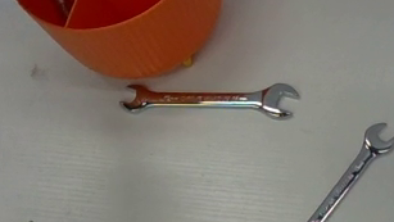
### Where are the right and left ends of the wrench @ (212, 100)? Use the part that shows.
(299, 102) and (122, 99)

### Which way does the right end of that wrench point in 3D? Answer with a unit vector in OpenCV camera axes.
[0.96, 0.01, -0.27]

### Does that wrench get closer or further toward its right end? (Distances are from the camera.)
Closer.

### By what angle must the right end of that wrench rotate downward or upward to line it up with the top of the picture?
Turn it 1° up.

